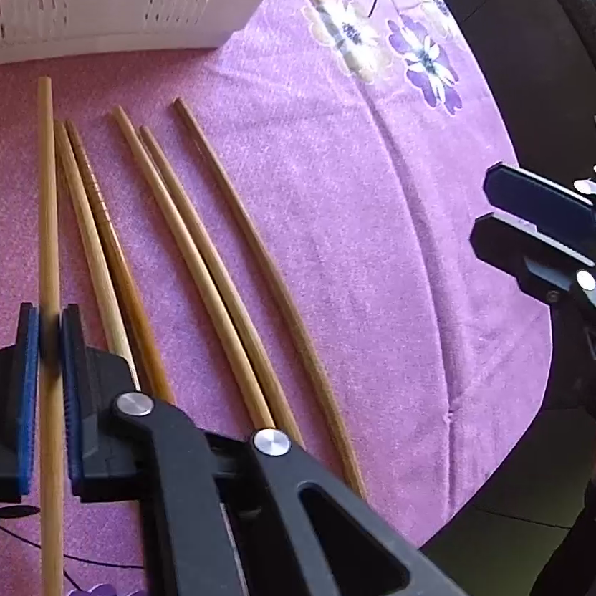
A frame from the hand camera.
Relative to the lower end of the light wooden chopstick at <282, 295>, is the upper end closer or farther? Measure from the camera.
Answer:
closer
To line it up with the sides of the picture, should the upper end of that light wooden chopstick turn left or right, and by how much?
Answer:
turn it right by 25°
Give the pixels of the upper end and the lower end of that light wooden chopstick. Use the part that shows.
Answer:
<175, 100> and <359, 499>
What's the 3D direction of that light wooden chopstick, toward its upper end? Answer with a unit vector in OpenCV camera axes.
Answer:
x=-0.44, y=-0.87, z=-0.23
